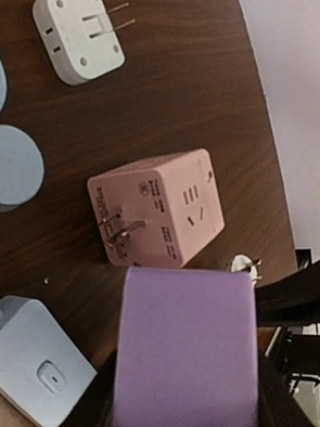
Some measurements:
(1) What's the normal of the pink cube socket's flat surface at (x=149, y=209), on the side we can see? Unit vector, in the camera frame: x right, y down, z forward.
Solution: [-0.54, 0.32, -0.78]
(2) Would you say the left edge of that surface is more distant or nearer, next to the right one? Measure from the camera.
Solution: more distant
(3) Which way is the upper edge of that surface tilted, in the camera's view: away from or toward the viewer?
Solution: toward
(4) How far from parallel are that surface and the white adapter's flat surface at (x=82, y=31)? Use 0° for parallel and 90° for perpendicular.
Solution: 90 deg
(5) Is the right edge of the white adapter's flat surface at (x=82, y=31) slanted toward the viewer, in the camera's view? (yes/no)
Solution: no
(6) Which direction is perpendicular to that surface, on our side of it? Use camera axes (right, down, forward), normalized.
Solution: [0.81, -0.04, -0.59]
